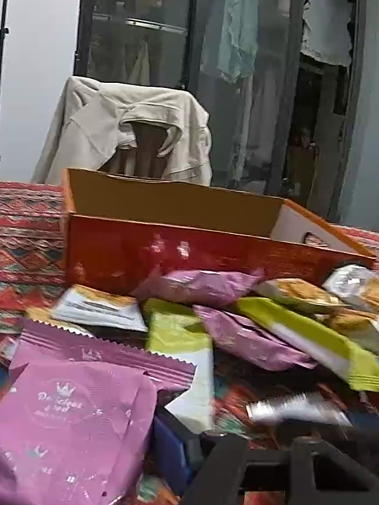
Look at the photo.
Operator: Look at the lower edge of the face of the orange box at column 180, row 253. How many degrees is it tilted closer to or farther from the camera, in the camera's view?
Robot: farther by 26 deg
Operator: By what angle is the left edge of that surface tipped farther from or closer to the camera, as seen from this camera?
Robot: closer by 16 deg
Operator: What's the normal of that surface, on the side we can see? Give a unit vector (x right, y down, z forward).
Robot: (0.27, 0.42, -0.87)
